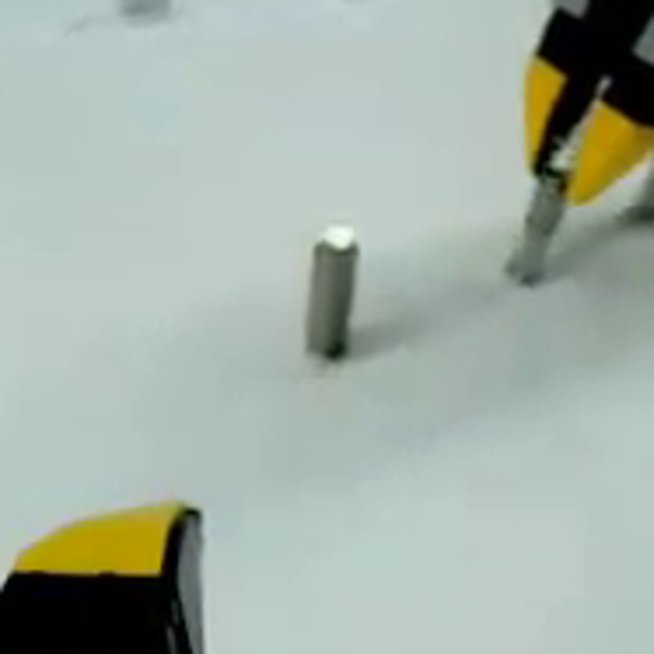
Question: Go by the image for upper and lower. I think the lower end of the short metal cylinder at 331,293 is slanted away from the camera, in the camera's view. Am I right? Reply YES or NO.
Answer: YES

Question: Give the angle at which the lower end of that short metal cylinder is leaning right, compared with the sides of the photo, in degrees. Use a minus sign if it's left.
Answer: -7

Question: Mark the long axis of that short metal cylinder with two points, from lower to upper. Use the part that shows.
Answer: 324,358 and 338,227

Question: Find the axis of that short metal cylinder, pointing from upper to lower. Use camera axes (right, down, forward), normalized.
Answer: x=-0.08, y=0.68, z=0.73

